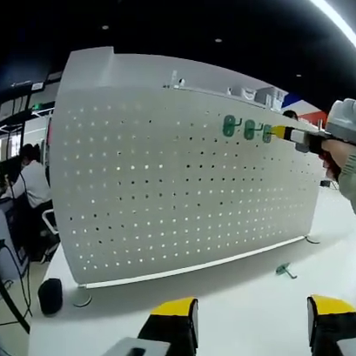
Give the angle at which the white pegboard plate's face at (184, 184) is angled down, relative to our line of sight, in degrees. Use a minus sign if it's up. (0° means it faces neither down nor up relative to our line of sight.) 11
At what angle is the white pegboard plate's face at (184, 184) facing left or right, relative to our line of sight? 17° right
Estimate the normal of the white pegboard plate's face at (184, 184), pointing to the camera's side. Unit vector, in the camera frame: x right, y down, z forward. x=0.25, y=0.16, z=-0.95
